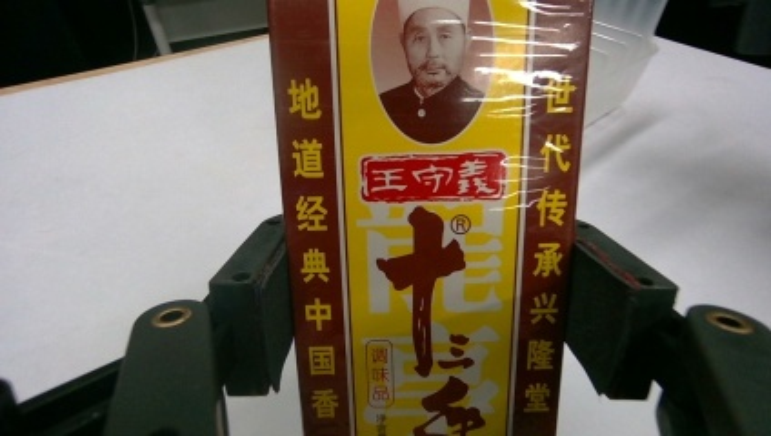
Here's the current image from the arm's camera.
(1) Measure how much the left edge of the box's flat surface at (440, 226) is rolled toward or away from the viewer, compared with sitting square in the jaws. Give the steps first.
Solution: Normal (right, down, forward): (0.01, 0.22, -0.98)
Line between the fingertips: (1.00, 0.00, 0.00)
Result: Toward the viewer by 1 deg
